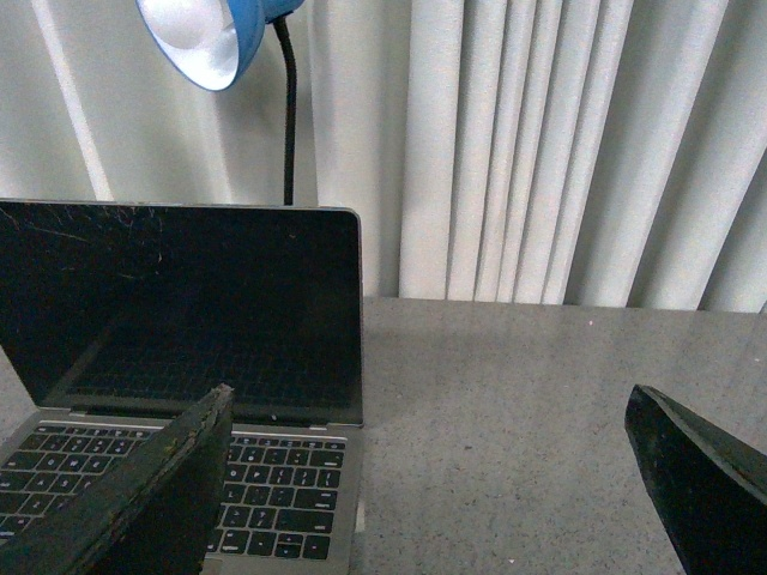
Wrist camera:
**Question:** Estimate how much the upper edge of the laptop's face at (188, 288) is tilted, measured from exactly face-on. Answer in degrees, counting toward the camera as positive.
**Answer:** 38

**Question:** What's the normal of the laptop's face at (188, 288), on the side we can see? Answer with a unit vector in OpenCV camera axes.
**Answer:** [-0.05, 0.58, -0.82]

